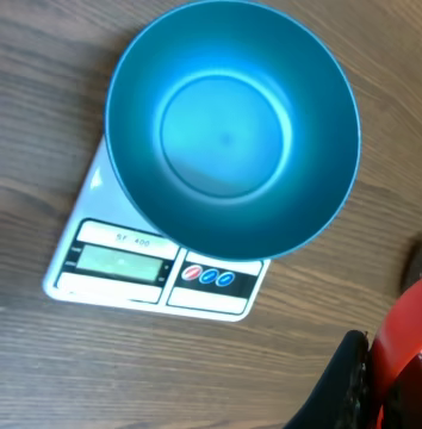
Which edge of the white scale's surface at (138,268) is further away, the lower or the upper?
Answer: The lower edge.
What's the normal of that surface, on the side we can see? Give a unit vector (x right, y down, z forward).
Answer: (0.24, 0.25, -0.94)
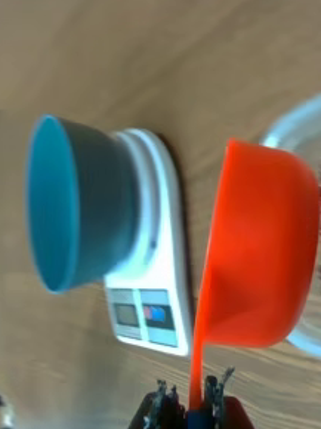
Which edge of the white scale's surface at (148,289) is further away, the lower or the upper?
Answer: The lower edge.
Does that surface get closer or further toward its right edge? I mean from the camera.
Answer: Closer.
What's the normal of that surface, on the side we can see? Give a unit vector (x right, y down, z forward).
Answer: (-0.86, 0.12, -0.49)
